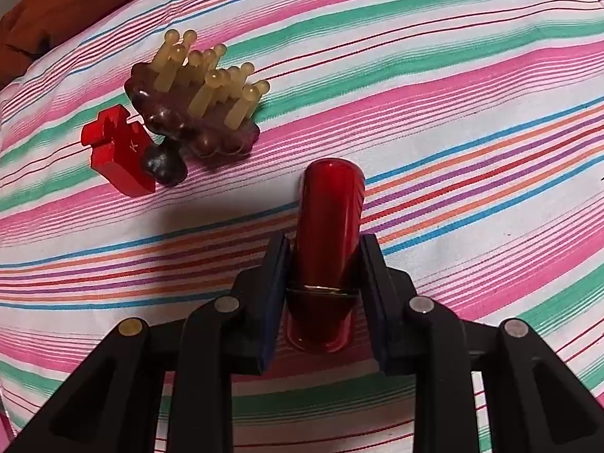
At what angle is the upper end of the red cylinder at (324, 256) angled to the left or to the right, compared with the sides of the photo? to the right by 6°
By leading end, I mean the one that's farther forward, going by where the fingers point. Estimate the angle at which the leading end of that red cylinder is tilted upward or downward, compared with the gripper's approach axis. upward by 55°
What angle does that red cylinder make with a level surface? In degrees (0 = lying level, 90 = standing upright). 1°
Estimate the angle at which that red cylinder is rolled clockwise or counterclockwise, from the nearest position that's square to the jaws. clockwise by 7°
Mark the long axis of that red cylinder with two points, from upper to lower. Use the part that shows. (334, 158) and (314, 352)
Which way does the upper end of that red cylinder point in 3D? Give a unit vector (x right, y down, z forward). [0.12, -0.98, 0.13]
